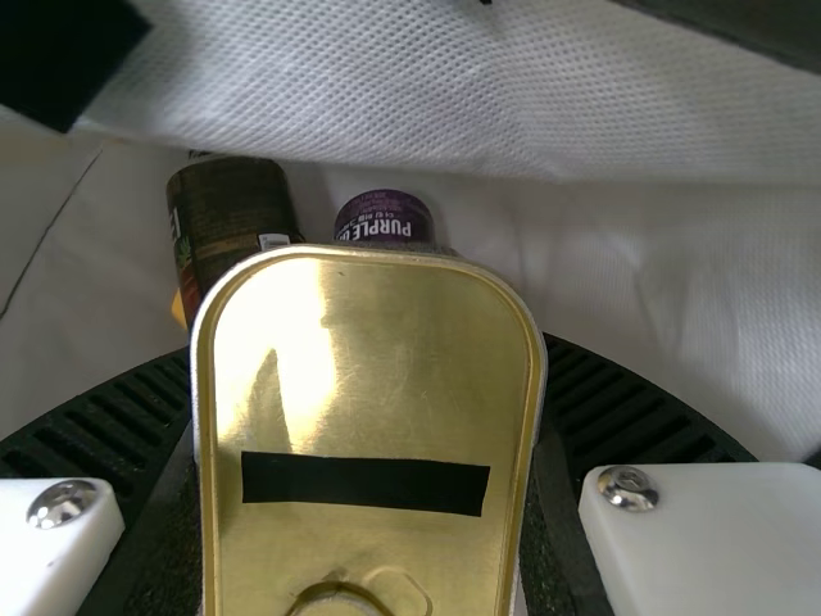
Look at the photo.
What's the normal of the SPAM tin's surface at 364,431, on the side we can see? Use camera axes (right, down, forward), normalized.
(0.04, 0.14, -0.99)
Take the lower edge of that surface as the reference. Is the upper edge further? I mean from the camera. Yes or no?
no
